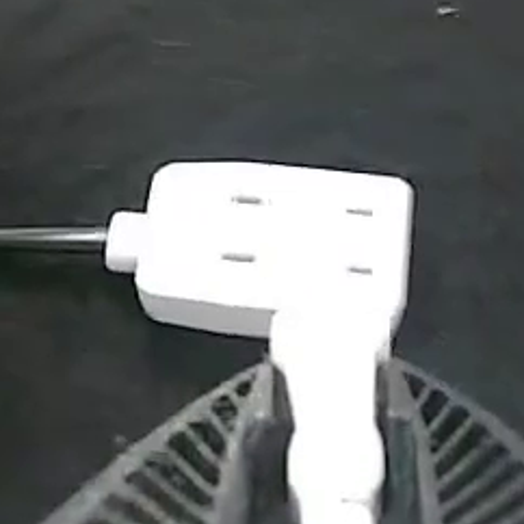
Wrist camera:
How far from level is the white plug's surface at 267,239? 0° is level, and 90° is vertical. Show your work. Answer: Normal (right, down, forward): (-0.07, -0.34, -0.94)
Up: (0.03, -0.36, -0.93)
Result: 6 degrees
